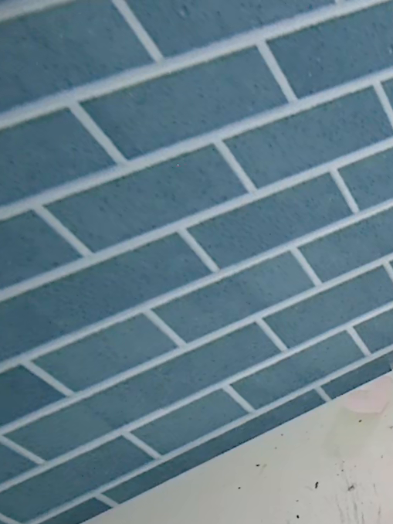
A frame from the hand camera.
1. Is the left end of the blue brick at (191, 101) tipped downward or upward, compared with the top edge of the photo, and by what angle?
down by 20 deg
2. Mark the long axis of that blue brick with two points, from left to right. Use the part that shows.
(104, 132) and (270, 72)
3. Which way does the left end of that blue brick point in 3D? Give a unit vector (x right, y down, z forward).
[-0.83, 0.50, 0.24]
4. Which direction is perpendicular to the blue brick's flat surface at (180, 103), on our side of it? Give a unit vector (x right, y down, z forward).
[-0.03, 0.39, -0.92]
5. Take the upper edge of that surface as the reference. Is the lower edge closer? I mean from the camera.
nope
